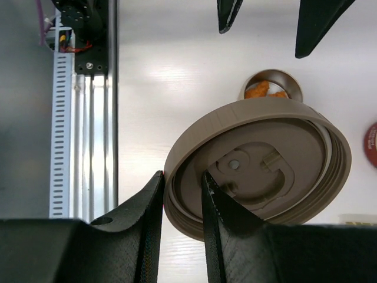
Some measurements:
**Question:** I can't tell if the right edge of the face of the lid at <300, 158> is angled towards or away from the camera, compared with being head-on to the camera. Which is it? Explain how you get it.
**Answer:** Normal (right, down, forward): x=0.08, y=0.58, z=-0.81
Result: Away

